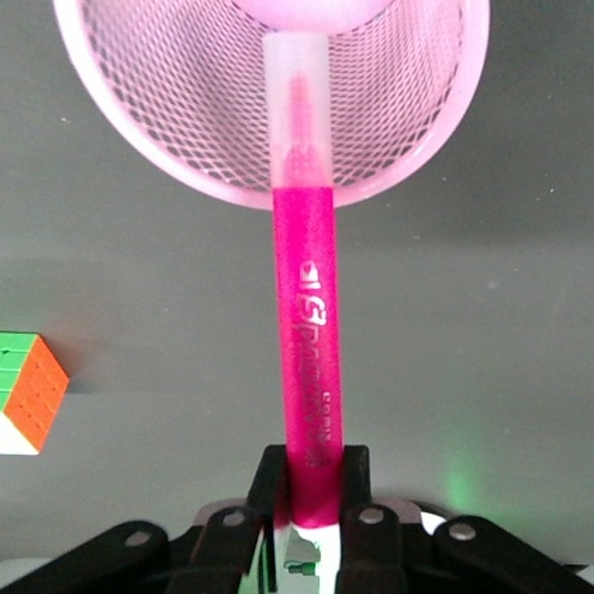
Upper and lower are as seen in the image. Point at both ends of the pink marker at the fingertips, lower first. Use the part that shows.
[319, 527] and [294, 32]
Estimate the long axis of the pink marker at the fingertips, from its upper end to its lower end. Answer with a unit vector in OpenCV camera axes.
x=0.05, y=0.98, z=0.21
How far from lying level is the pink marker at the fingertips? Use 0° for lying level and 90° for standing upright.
37°
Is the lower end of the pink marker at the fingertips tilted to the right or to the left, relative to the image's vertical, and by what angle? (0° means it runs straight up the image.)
right by 3°
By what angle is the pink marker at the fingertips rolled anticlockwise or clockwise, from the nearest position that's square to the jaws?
anticlockwise by 1°
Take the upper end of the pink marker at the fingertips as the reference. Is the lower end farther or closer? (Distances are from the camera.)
farther
